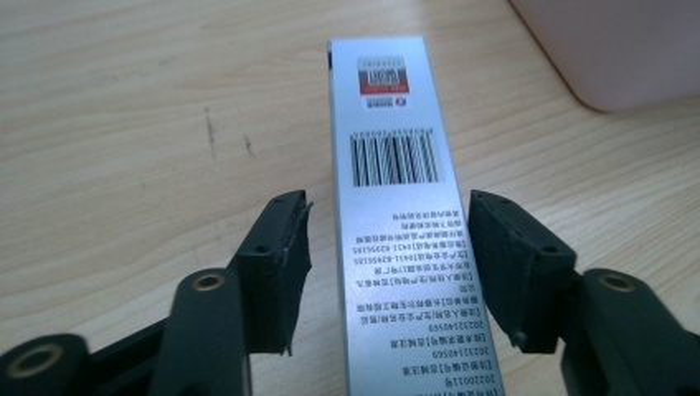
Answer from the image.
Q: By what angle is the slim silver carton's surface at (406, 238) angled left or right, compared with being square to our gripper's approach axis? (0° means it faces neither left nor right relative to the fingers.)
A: 0°.
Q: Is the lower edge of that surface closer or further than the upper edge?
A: Closer.
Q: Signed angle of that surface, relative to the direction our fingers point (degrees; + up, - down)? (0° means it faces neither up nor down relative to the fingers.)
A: 43
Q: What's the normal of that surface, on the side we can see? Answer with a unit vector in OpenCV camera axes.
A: x=0.00, y=-0.43, z=-0.90
